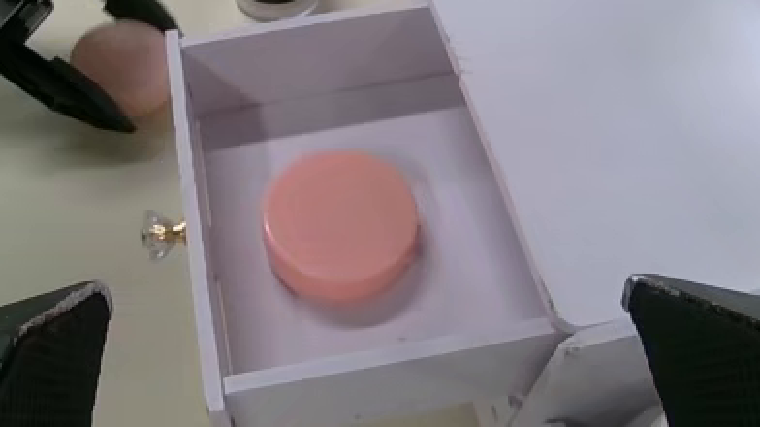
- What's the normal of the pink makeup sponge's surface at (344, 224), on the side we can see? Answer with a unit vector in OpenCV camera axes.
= [0.05, -0.50, -0.86]
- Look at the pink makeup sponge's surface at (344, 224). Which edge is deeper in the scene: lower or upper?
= Upper.
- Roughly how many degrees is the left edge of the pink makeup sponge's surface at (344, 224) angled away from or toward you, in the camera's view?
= Toward by 1 degree.
